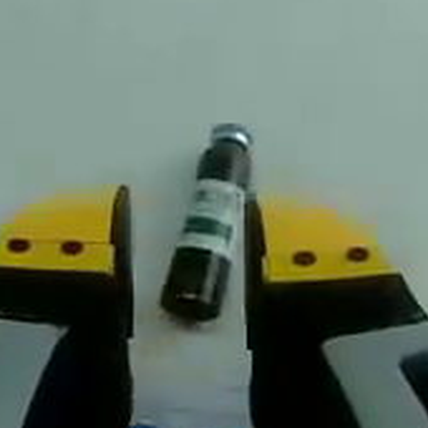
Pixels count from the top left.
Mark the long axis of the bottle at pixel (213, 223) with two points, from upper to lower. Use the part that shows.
(236, 124) and (187, 320)
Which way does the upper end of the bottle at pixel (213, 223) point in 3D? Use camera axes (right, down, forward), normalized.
[0.20, -0.86, 0.46]
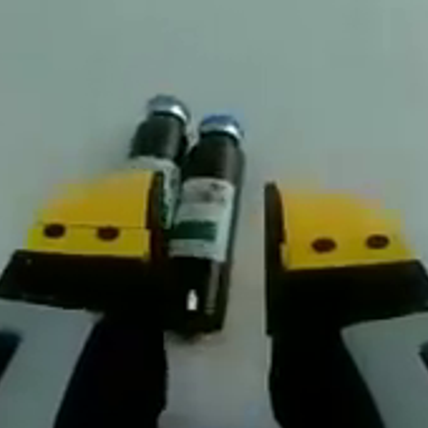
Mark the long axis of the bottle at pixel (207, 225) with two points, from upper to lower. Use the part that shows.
(220, 114) and (193, 334)
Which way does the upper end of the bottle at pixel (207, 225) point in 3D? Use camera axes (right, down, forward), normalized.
[0.10, -0.90, 0.43]
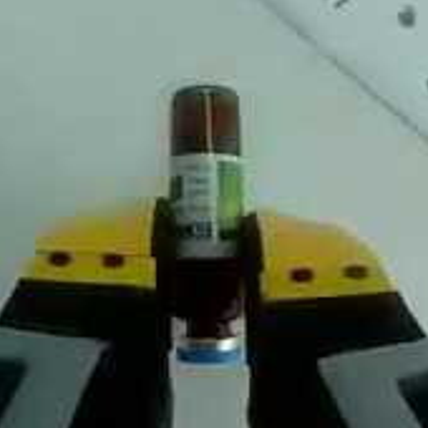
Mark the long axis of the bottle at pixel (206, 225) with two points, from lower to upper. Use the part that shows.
(208, 361) and (206, 86)
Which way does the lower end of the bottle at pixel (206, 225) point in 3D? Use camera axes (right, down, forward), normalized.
[0.01, 1.00, -0.06]
